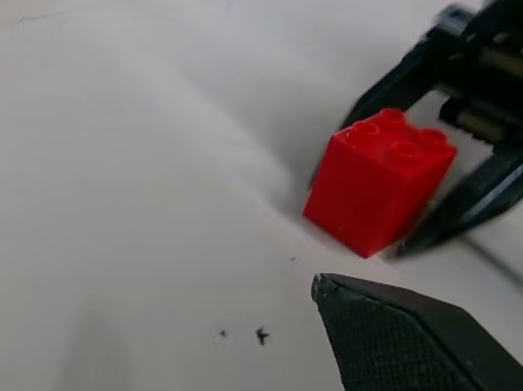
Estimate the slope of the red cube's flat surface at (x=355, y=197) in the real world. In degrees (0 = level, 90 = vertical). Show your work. Normal (right, down, forward): [-0.64, 0.30, -0.70]
Up: [0.21, -0.81, -0.55]
Result: 89°
